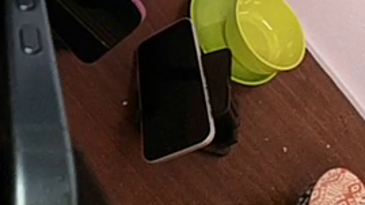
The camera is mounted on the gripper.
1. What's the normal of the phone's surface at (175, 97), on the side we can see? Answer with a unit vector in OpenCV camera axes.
[-0.52, -0.39, -0.76]
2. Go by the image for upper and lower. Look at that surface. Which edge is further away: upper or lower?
The upper edge.
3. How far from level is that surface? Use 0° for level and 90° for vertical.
65 deg.
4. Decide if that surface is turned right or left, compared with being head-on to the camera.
Left.
